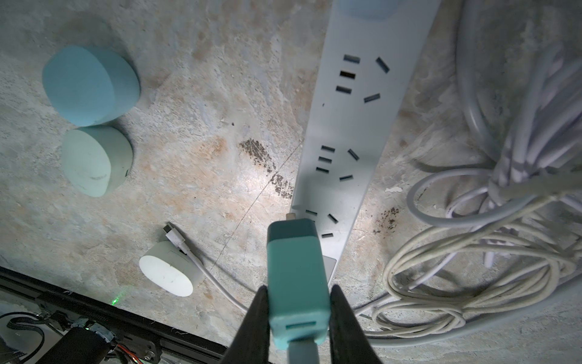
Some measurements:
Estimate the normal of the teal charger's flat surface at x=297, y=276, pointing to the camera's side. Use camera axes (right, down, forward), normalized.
(-0.03, -0.67, -0.74)
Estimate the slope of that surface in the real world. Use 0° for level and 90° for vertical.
70 deg.
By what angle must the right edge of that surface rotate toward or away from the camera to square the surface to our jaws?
Turn it away from the camera by 1 deg.
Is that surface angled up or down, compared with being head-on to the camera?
Up.
